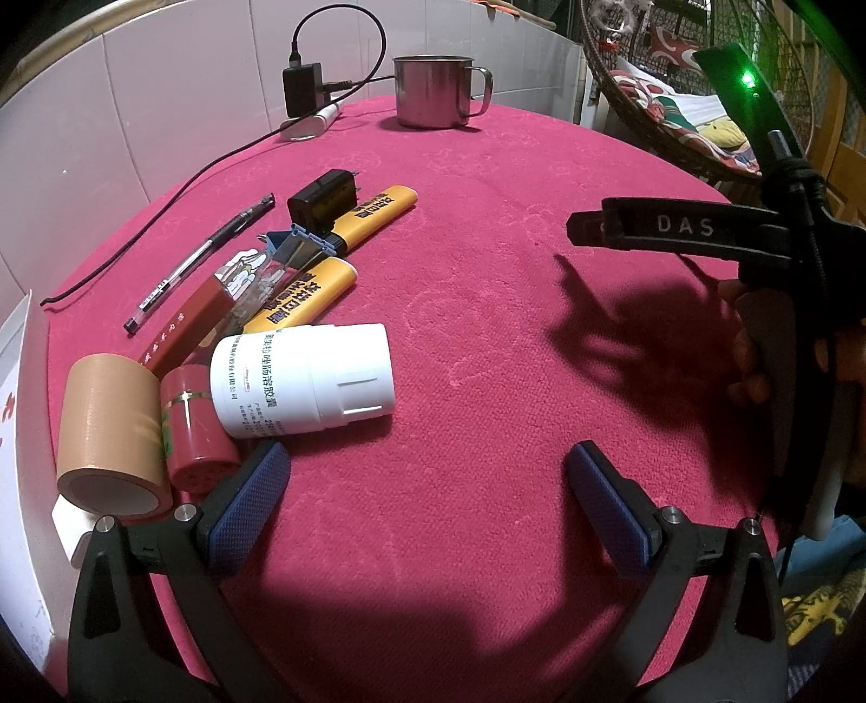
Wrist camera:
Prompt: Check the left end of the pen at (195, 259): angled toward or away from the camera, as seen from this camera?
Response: Toward.

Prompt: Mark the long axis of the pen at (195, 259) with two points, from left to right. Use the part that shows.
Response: (126, 331) and (273, 197)

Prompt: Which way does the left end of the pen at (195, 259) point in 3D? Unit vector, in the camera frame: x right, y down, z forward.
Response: x=-0.44, y=0.73, z=-0.53

